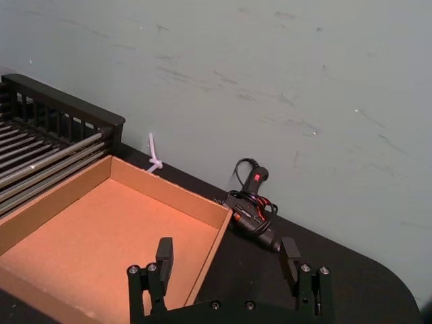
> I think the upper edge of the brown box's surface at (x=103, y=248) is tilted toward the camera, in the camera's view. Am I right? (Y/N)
N
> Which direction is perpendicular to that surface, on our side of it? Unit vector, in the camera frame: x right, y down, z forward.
x=0.28, y=-0.83, z=-0.48
